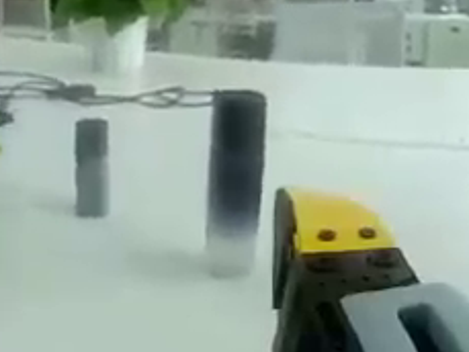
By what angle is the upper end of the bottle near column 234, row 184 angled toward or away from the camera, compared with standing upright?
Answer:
Away from the camera by 3 deg.
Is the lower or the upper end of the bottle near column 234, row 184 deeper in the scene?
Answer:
The lower end.
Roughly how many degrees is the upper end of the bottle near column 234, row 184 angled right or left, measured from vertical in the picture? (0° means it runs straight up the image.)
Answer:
Right by 3 deg.
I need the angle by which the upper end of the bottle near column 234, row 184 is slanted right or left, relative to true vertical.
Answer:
0 deg.
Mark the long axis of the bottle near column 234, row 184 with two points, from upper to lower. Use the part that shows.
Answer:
column 237, row 91 and column 227, row 277
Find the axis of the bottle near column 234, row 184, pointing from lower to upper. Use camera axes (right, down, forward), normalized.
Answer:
(0.03, -0.93, -0.38)
